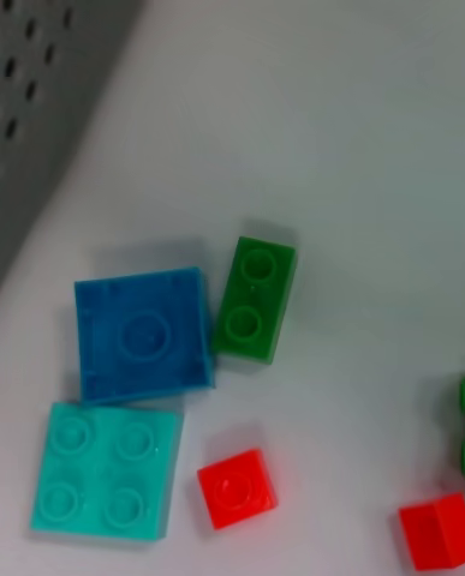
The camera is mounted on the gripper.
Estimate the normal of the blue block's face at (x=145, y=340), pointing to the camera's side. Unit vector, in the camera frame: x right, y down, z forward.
x=-0.18, y=-0.19, z=-0.96
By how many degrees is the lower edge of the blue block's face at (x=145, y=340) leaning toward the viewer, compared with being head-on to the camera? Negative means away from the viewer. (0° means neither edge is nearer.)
8
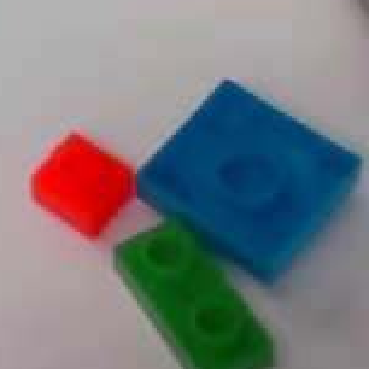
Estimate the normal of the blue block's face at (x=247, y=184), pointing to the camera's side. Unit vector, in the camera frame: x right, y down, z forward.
x=0.00, y=-0.49, z=-0.87
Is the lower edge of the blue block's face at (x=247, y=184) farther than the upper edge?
no
